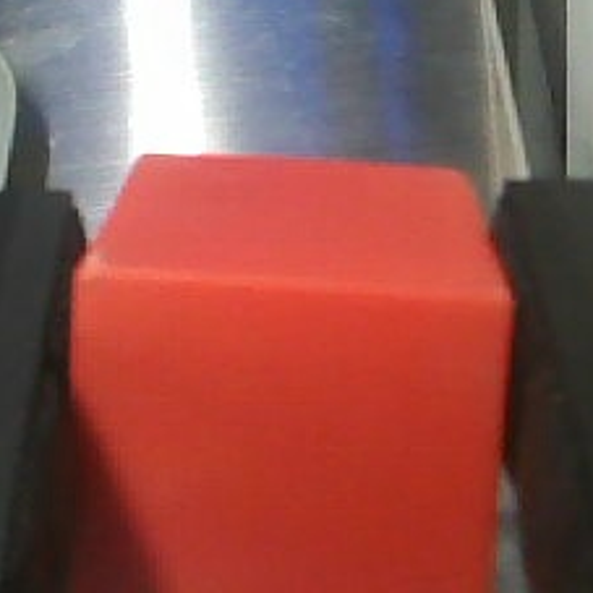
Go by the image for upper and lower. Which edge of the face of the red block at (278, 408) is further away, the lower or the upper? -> lower
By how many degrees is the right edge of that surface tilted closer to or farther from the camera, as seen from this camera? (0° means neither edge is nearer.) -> farther by 1°
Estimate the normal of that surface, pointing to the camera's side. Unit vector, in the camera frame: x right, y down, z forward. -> [0.03, 0.42, -0.91]
